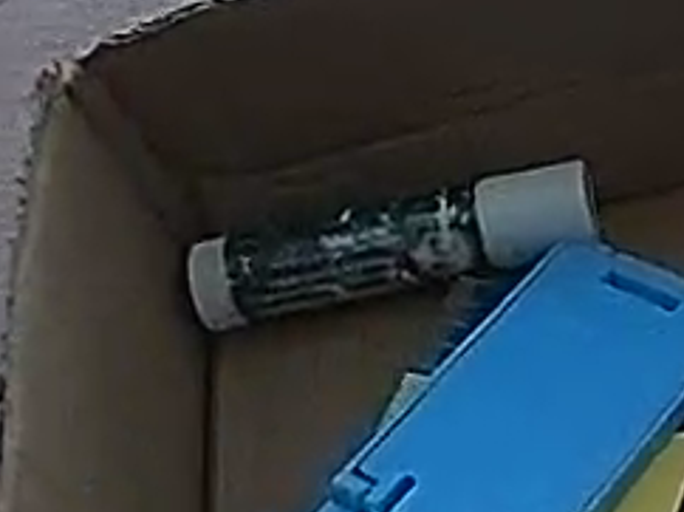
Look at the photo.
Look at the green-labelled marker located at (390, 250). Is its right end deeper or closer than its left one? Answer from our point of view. Closer
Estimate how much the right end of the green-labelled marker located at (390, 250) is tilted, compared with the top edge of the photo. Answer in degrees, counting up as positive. 13
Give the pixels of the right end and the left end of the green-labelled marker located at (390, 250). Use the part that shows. (593, 202) and (187, 297)
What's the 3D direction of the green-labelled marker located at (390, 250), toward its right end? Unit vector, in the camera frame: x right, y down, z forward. (0.95, -0.22, -0.23)
